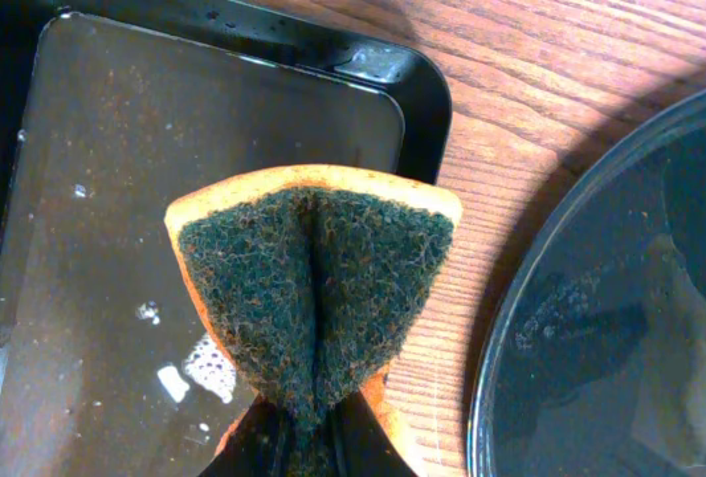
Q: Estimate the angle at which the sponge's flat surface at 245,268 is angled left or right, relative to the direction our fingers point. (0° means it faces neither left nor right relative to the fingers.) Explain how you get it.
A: Normal (right, down, forward): (0.17, -0.07, -0.98)
Fingers: (-0.09, -0.44, 0.89)
Result: Right by 4 degrees.
